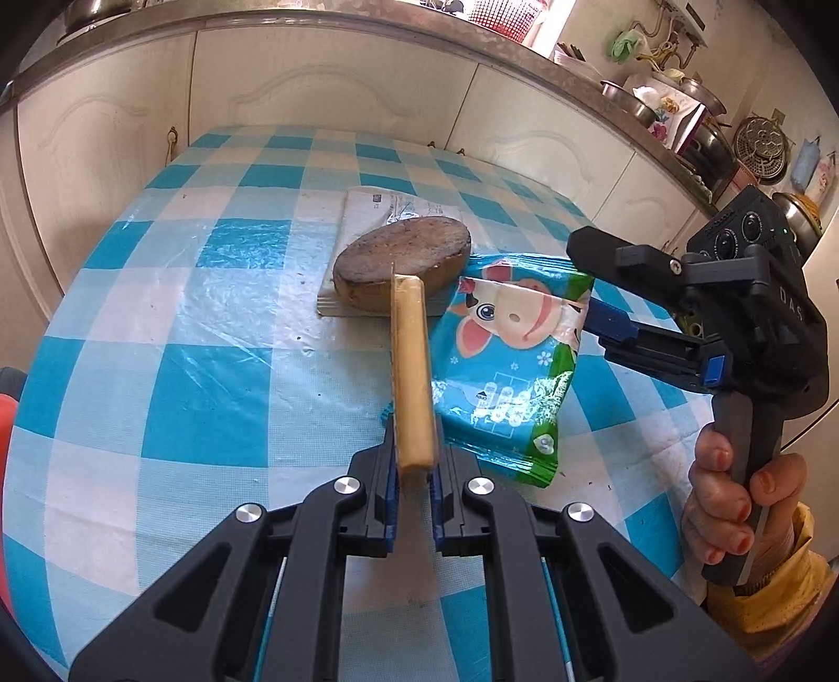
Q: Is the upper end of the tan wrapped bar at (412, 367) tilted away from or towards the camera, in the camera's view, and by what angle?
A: 27° away
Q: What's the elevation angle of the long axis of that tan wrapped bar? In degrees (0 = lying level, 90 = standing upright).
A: 10°
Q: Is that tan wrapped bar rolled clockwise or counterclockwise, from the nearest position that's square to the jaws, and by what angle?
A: 5° counterclockwise
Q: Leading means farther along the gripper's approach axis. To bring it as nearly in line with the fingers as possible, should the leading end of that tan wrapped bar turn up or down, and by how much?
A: turn it 46° down
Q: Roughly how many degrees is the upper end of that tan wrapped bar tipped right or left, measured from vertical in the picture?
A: 4° left
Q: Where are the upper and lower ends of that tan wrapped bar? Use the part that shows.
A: (405, 261) and (419, 473)
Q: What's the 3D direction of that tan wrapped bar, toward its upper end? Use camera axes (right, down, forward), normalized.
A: x=-0.07, y=-0.88, z=0.48
